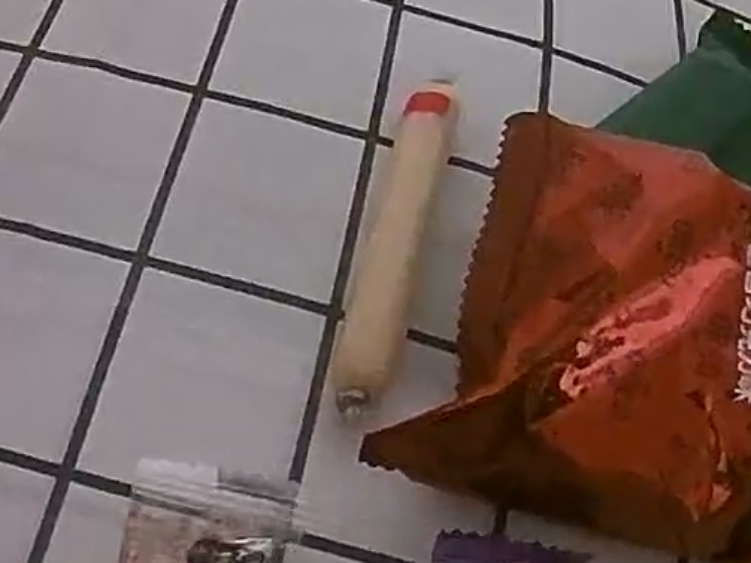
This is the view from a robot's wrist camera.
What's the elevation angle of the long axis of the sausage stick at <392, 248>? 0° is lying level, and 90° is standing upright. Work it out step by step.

Ends: upper <435, 80>; lower <346, 415>
Axis, lower to upper (right, down, forward): x=0.22, y=-0.78, z=0.58
Up: x=0.25, y=-0.55, z=-0.79
Result: 2°

